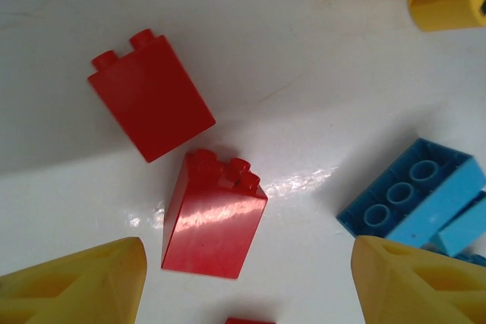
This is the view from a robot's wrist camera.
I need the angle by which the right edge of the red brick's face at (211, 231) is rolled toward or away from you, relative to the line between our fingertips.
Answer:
12 deg away from me
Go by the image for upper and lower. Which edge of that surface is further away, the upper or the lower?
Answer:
the lower edge
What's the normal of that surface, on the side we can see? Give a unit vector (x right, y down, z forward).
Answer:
x=0.20, y=0.32, z=-0.93
